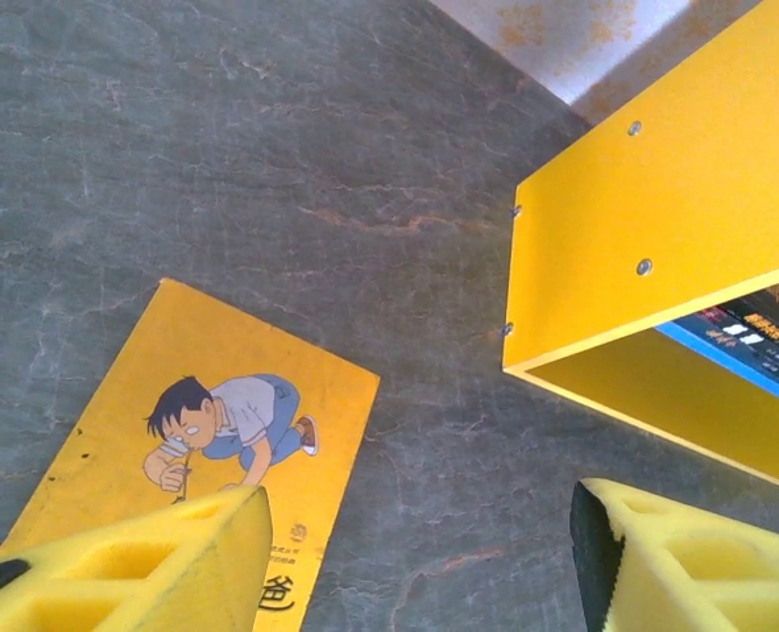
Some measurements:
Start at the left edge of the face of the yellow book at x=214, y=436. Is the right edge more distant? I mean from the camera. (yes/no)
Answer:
Yes.
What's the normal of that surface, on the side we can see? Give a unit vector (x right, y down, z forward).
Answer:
(0.46, -0.33, -0.83)
